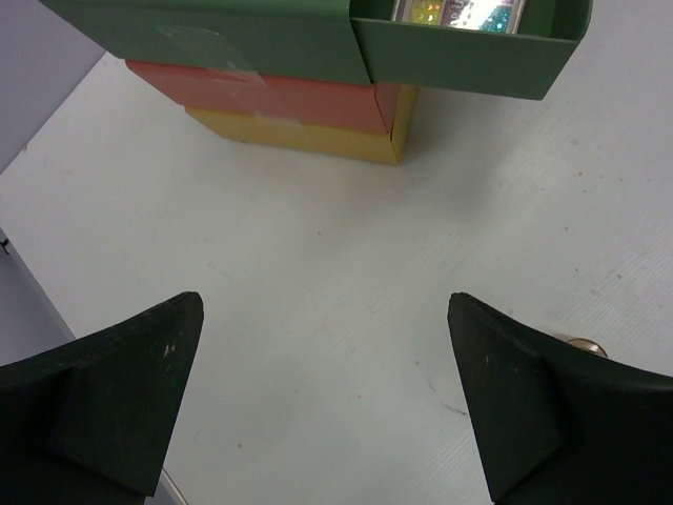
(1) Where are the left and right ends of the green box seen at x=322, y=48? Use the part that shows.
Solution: x=48, y=28 and x=575, y=69
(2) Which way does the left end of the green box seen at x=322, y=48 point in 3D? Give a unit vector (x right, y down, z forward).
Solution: x=-0.95, y=-0.20, z=0.25
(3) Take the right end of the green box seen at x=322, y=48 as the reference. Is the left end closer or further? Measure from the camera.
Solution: Further
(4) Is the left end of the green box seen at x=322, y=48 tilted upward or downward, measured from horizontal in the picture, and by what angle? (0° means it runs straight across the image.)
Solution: 4 degrees upward
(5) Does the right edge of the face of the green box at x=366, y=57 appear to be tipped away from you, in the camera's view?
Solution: No
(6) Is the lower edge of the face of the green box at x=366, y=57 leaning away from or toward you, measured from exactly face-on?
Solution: Away from me
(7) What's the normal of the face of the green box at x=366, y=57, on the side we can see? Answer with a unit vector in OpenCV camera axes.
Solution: x=-0.22, y=0.97, z=-0.09
